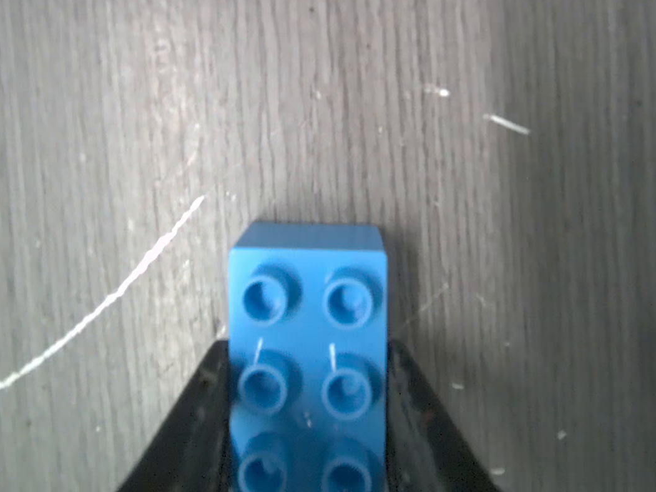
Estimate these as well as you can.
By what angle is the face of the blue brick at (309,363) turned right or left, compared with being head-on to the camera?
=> left by 4°
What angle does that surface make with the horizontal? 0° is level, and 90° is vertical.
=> 3°
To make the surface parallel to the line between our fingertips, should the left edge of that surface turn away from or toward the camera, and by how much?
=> turn it toward the camera by 3°
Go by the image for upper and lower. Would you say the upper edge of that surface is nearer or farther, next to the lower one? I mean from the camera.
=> nearer
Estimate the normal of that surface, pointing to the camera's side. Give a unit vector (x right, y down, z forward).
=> [-0.03, 0.26, -0.96]
